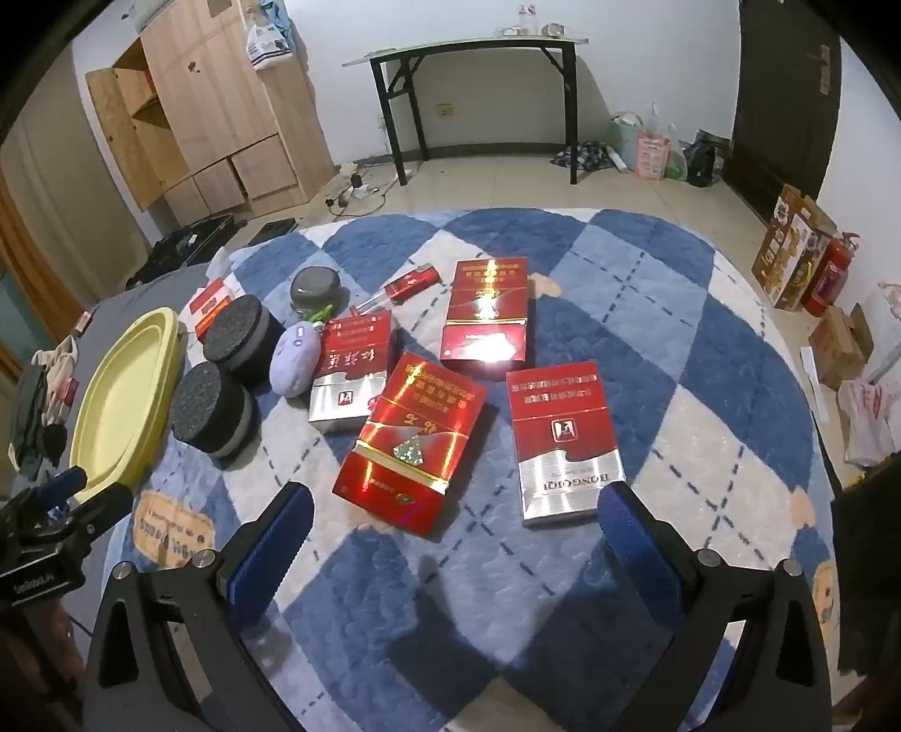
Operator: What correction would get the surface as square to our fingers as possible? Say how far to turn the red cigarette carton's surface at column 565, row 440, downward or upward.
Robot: turn it downward by 45°
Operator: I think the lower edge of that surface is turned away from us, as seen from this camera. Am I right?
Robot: no
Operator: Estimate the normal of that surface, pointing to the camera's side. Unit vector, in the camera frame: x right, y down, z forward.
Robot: [-0.18, -0.53, -0.83]
